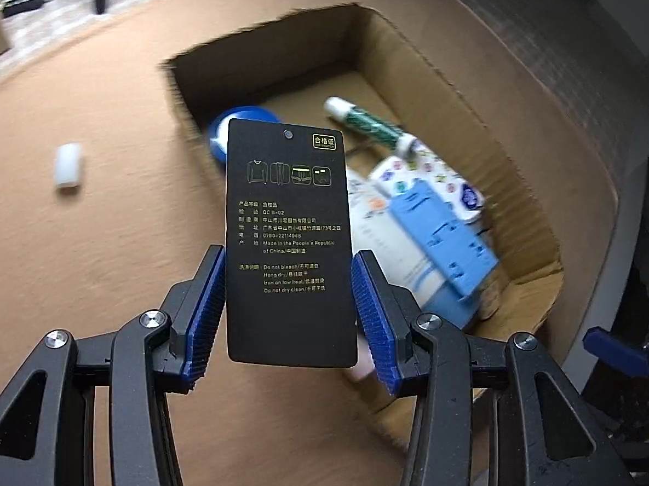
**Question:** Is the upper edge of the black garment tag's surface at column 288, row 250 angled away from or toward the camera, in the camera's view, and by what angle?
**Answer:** 5 degrees away

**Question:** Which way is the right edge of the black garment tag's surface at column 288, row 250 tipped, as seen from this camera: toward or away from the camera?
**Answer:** away

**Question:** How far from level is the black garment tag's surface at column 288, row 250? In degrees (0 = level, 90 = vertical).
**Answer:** 8 degrees

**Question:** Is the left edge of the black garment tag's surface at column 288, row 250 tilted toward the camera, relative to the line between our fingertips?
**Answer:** yes

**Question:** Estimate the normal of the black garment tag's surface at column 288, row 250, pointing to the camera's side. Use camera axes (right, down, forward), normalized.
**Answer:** x=0.30, y=-0.10, z=-0.95

